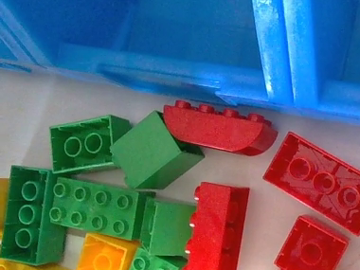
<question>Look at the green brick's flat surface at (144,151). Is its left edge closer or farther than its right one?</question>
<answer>Farther</answer>
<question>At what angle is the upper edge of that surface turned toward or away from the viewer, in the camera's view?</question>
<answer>6 degrees away from the viewer</answer>
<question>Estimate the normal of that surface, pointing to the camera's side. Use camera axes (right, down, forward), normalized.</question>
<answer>x=-0.49, y=-0.13, z=-0.86</answer>
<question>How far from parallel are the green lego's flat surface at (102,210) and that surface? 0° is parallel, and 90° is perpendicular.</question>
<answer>1 degree</answer>
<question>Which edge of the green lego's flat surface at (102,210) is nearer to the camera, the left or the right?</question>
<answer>The right edge</answer>
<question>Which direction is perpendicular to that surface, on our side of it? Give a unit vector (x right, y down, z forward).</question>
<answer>x=-0.50, y=-0.13, z=-0.86</answer>
